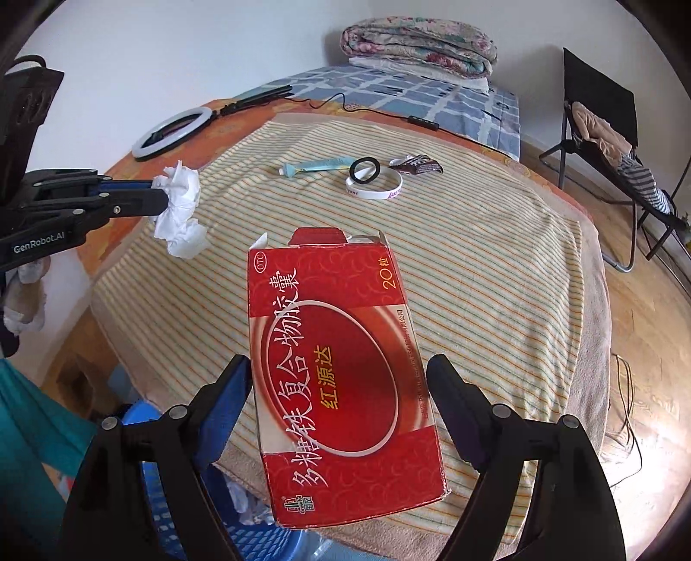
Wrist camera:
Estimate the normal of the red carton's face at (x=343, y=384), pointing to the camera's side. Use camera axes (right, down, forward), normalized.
x=0.12, y=-0.49, z=-0.86

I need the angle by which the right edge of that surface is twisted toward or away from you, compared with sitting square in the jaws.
away from me by 6°

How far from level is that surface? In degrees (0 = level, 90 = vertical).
8°

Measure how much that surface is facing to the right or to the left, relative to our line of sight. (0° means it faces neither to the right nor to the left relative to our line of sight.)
to the right by 7°

